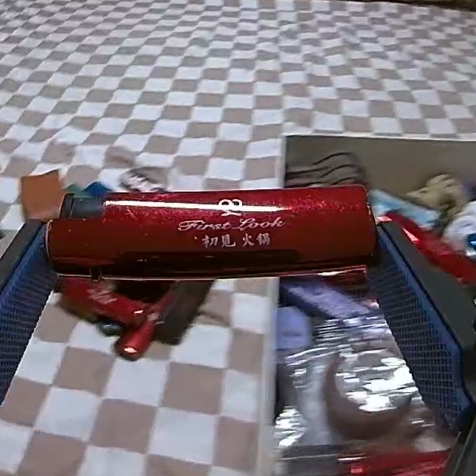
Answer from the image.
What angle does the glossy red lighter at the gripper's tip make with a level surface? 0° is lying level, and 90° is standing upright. 0°
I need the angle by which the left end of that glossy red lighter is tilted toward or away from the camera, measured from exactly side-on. 2° toward
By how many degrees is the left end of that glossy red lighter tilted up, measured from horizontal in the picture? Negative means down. -2
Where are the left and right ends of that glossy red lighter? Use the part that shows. <47, 238> and <374, 225>
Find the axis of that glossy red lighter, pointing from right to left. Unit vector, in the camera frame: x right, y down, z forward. [-0.99, 0.05, -0.09]
